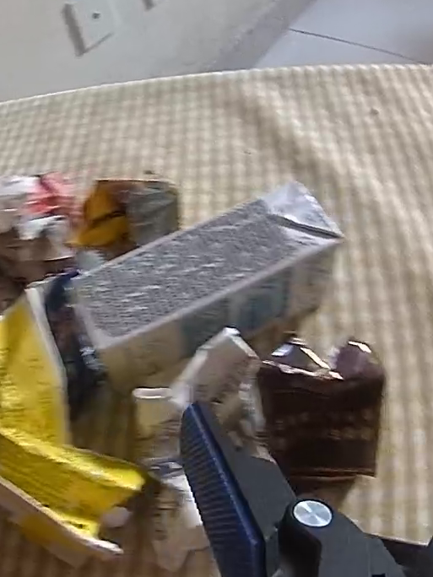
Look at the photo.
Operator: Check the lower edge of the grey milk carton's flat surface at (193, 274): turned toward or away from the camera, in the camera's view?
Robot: toward the camera
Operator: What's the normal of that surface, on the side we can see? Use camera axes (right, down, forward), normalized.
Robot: (-0.02, -0.45, -0.89)
